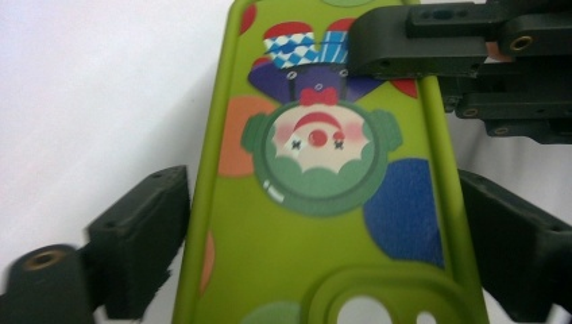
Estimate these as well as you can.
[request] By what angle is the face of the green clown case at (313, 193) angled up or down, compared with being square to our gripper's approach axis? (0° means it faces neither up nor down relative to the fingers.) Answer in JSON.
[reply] {"direction": "up", "degrees": 42}
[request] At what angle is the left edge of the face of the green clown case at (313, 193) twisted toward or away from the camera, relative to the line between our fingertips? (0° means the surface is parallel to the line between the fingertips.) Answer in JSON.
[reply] {"direction": "away", "degrees": 7}
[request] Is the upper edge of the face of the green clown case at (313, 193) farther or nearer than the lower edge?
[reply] Farther
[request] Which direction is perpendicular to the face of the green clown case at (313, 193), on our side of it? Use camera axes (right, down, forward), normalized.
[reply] (-0.11, -0.39, -0.91)
